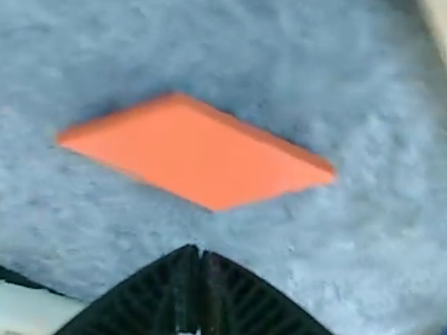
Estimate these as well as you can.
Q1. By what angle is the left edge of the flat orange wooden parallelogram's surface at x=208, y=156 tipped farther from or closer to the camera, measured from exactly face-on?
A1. Farther by 6°

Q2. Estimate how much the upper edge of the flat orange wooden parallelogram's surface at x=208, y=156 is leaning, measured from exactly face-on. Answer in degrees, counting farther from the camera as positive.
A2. -27

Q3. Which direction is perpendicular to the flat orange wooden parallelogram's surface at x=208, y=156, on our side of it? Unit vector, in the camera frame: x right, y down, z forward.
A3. x=-0.07, y=0.47, z=-0.88

